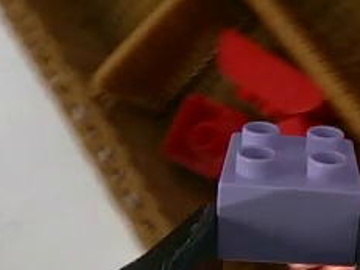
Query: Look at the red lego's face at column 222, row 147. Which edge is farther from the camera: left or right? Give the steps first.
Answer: Normal (right, down, forward): x=-0.37, y=-0.16, z=-0.91
Result: left
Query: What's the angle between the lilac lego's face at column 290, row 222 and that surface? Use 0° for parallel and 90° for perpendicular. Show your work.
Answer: Normal (right, down, forward): x=-0.17, y=0.34, z=-0.93
Other normal: x=-0.37, y=-0.16, z=-0.91
Result: 31 degrees
